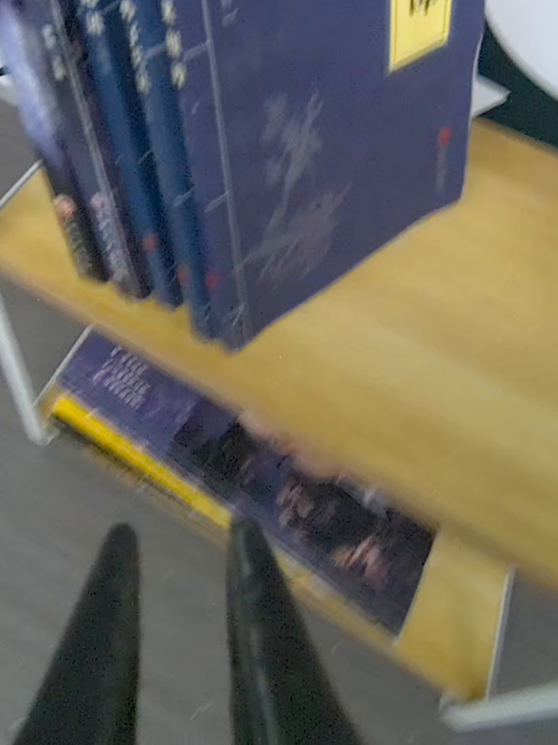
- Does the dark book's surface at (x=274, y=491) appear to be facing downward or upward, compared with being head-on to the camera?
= Up
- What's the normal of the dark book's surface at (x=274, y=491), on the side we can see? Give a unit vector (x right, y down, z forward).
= (0.16, -0.36, -0.92)
